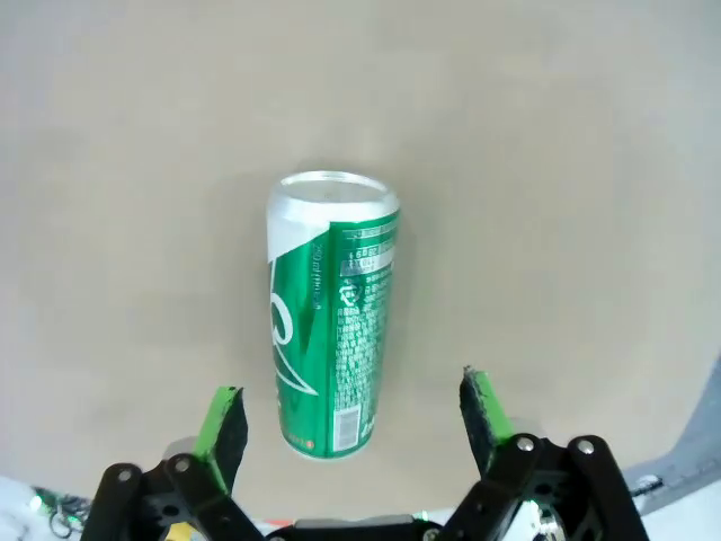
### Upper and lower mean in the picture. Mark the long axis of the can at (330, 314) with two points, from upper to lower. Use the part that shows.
(336, 171) and (326, 458)

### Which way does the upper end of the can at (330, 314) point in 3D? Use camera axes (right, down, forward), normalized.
x=0.07, y=-0.91, z=-0.41

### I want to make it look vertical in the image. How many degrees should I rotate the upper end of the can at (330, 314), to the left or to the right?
Turn it 2° left

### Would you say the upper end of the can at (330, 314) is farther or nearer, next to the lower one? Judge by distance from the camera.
Nearer

